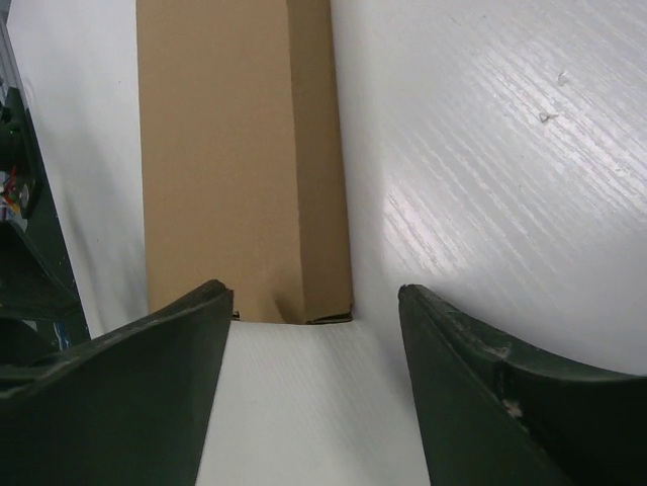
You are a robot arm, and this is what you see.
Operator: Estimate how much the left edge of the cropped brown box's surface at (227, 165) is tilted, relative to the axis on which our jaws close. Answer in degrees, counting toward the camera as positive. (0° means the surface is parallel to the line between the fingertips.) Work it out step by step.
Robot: Normal (right, down, forward): x=-0.64, y=0.01, z=-0.77
Line between the fingertips: x=1.00, y=0.01, z=0.01
Result: -40
